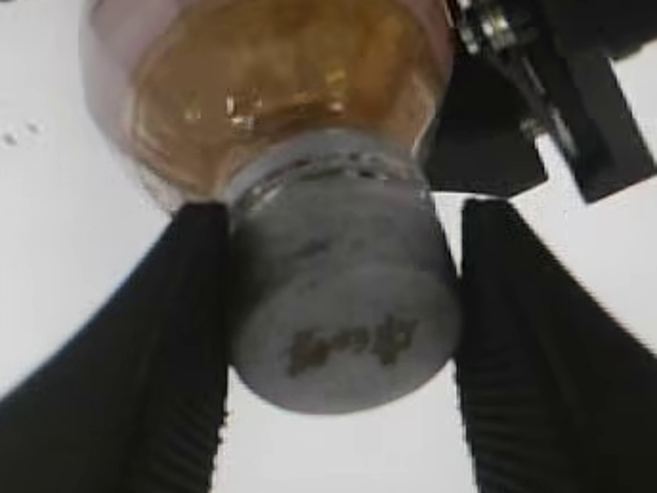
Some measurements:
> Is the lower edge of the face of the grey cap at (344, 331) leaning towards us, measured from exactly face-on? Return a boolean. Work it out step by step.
Normal (right, down, forward): [0.05, 0.62, -0.79]
Result: false
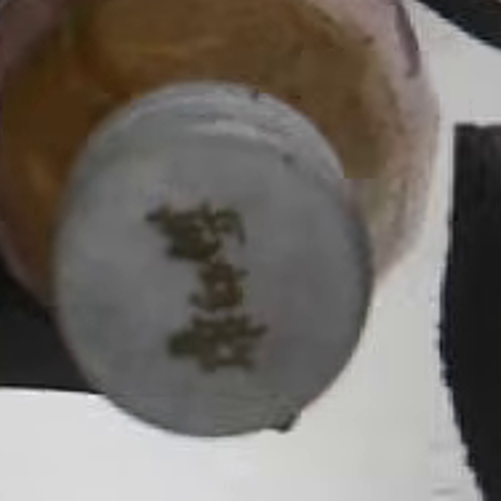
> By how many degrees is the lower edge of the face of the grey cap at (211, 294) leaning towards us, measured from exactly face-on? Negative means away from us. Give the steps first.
Normal (right, down, forward): [0.04, 0.28, -0.96]
Result: -18
